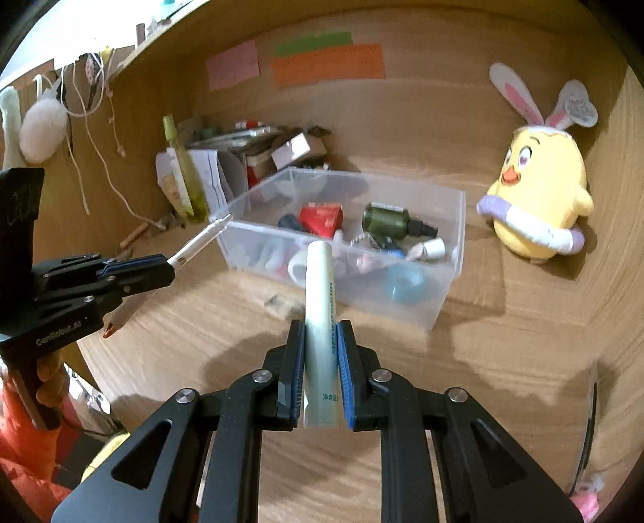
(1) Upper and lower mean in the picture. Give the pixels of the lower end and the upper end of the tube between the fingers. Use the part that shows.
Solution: 322,427 and 319,240
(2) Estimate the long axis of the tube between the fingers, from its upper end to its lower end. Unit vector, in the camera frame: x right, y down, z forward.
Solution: [0.02, 0.76, -0.65]
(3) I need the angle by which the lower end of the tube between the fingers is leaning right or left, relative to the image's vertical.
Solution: 1 degree right
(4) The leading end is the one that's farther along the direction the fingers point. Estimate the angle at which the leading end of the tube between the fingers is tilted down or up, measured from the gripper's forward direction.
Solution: 36 degrees up
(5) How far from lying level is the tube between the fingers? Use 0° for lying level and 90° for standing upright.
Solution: 11 degrees
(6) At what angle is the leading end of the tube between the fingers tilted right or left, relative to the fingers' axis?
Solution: 1 degree left
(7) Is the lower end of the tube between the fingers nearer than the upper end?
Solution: yes
